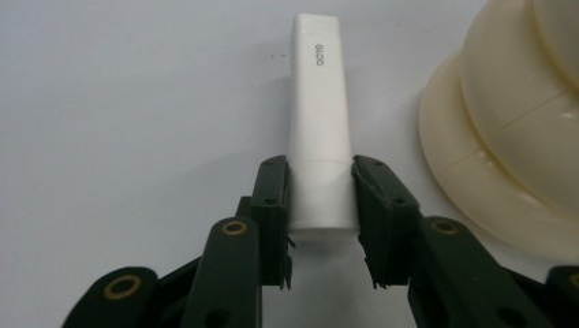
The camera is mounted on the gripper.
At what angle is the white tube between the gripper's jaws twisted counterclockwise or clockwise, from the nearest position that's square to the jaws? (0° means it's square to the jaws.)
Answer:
0°
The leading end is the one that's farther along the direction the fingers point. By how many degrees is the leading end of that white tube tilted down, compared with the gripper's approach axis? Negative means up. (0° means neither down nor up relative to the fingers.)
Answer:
-53
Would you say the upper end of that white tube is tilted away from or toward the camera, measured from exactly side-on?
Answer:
away
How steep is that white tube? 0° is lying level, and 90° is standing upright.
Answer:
4°
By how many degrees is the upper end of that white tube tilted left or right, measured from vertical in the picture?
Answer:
left by 2°
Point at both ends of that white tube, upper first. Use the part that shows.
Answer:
314,13 and 324,239
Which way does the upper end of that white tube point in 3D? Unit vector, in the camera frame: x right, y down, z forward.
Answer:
x=-0.01, y=-0.94, z=0.33
